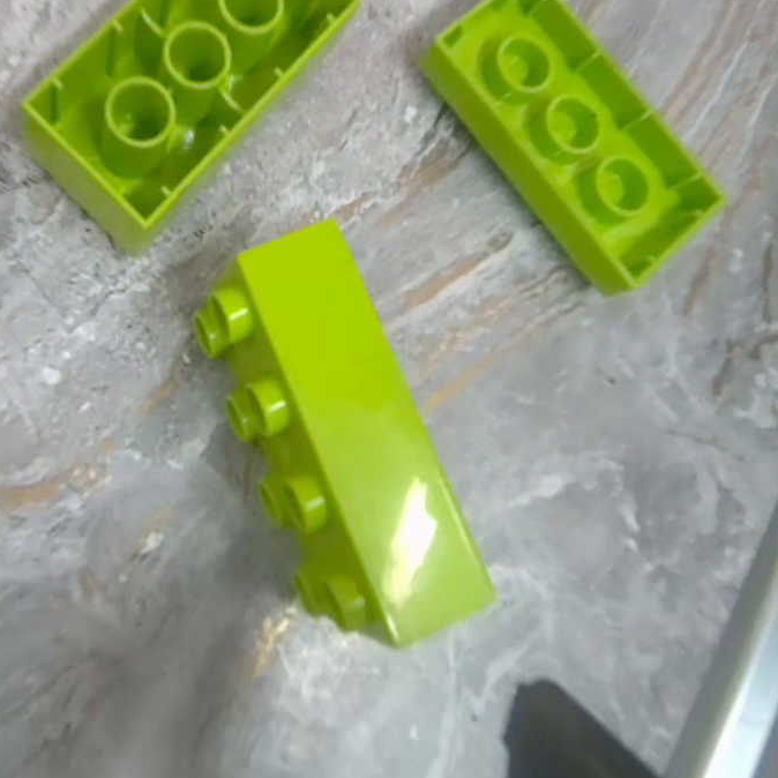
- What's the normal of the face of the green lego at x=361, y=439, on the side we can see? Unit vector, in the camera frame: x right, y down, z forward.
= (0.40, -0.13, -0.91)
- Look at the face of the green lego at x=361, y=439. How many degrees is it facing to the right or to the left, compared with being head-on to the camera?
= 22° to the right
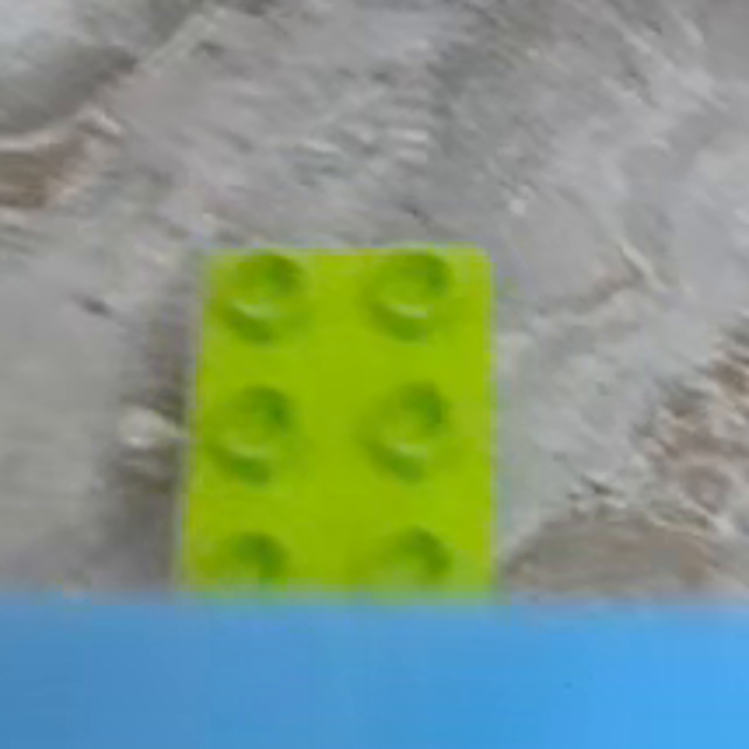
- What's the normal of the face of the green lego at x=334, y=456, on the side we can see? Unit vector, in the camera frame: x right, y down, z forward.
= (-0.05, -0.57, -0.82)
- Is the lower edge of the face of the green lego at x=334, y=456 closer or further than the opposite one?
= Closer
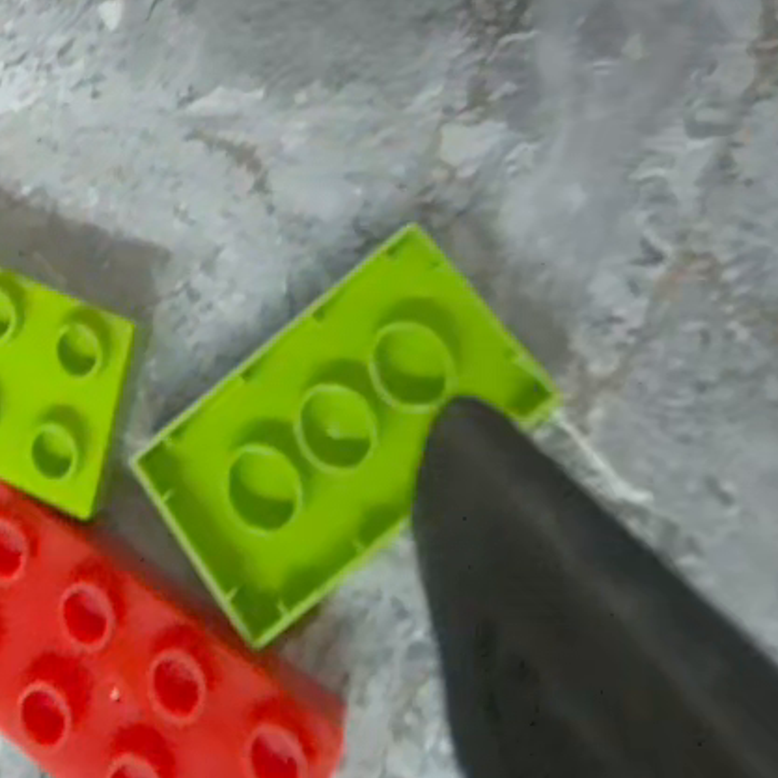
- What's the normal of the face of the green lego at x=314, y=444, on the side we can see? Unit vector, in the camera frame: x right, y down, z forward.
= (-0.01, 0.04, -1.00)
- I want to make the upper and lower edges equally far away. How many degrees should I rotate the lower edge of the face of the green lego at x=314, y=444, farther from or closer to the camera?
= Turn it 4° closer to the camera
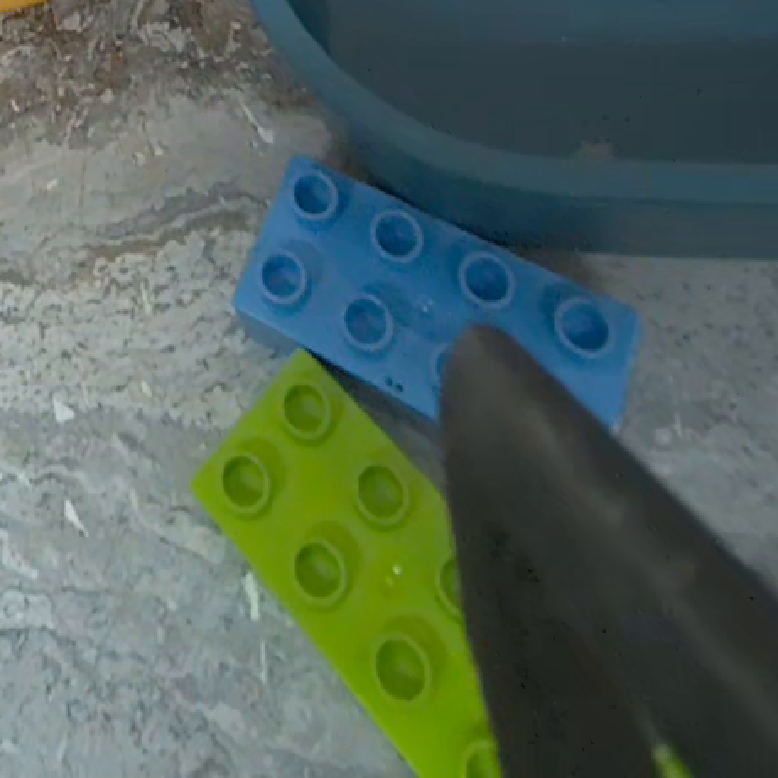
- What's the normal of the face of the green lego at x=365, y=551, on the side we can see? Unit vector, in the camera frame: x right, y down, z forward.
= (-0.03, -0.20, -0.98)
